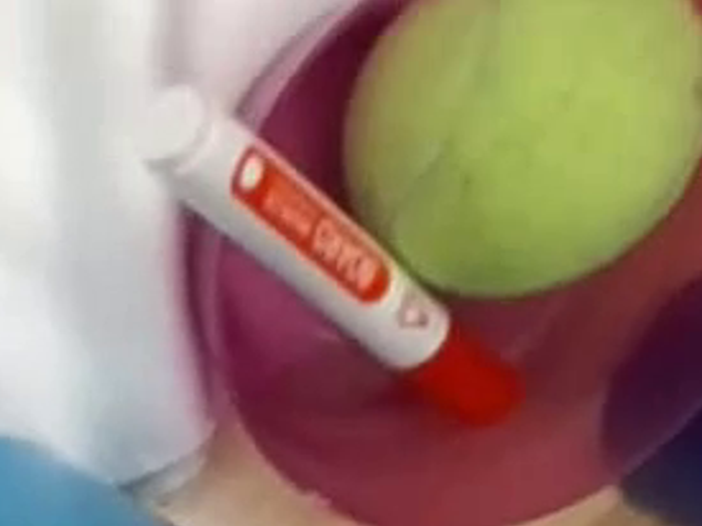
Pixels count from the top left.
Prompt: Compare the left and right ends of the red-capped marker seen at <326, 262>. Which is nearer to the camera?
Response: left

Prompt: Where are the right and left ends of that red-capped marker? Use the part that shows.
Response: <503, 418> and <153, 108>

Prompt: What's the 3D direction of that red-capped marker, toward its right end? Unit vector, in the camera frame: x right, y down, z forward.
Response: x=0.46, y=0.44, z=0.77

